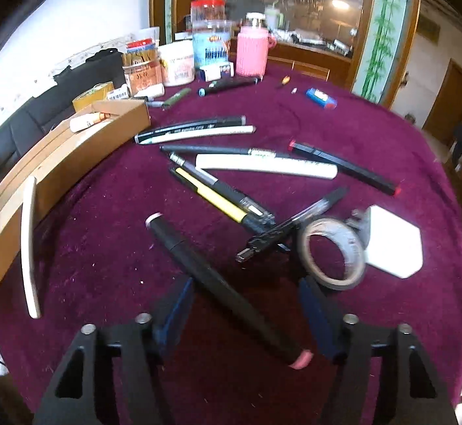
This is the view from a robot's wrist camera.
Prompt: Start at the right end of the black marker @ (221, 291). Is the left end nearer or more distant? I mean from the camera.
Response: More distant.

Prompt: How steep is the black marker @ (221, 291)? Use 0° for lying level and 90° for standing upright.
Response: 3 degrees.

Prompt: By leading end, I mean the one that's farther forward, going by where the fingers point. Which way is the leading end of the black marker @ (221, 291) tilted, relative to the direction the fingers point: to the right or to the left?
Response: Left.

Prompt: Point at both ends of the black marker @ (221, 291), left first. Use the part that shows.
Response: (150, 216) and (301, 356)

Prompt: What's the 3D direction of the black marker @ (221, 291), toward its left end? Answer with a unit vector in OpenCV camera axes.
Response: (-0.72, -0.58, 0.38)

